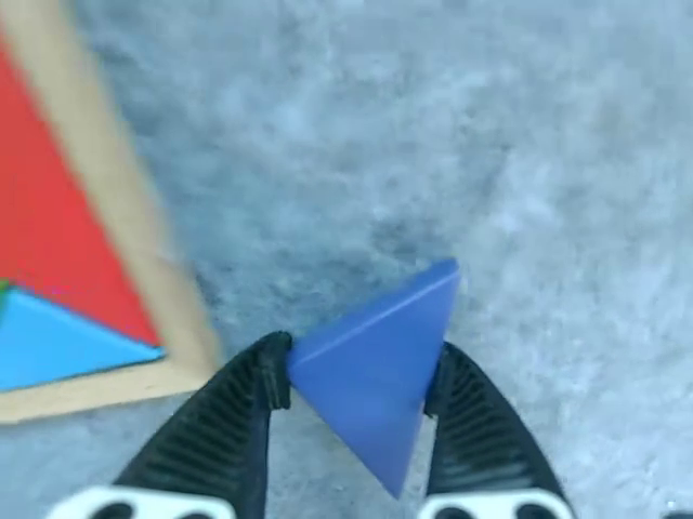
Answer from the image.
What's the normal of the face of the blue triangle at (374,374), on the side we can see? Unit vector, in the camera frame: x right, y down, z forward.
(0.04, 0.44, -0.90)
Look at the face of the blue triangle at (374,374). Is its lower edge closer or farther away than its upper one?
farther away
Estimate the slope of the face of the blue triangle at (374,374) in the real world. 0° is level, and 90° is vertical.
5°
